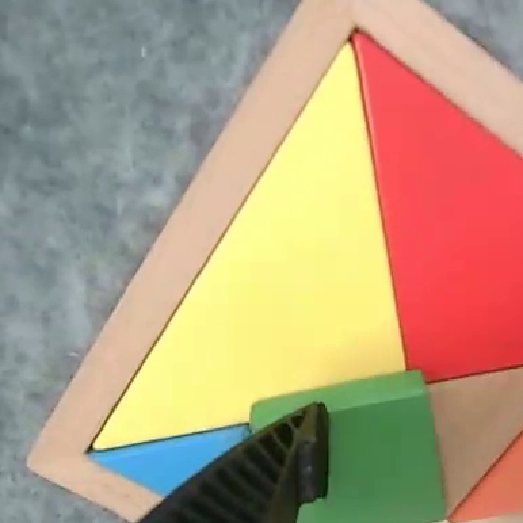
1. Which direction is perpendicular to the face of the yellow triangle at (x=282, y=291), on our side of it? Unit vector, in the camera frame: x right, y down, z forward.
(-0.11, 0.22, -0.97)
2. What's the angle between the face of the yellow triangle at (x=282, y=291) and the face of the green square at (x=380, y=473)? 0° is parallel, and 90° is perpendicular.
5 deg
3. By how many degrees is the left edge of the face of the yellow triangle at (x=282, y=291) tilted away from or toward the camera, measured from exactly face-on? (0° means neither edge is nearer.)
away by 5 deg
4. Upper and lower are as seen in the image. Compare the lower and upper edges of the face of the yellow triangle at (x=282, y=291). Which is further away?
lower
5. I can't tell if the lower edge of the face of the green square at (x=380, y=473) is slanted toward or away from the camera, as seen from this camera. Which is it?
away
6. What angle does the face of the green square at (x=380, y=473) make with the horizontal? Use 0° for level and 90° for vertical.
5 deg
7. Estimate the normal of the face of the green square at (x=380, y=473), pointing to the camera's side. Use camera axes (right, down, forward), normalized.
(-0.09, 0.30, -0.95)
